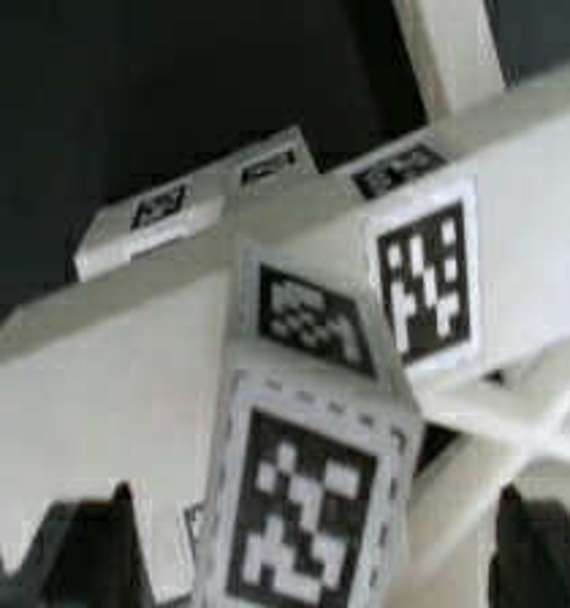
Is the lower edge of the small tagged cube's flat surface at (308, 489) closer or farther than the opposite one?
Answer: farther
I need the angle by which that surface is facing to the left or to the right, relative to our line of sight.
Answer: 5 deg right
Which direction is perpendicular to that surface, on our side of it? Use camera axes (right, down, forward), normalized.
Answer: x=0.03, y=0.37, z=-0.93
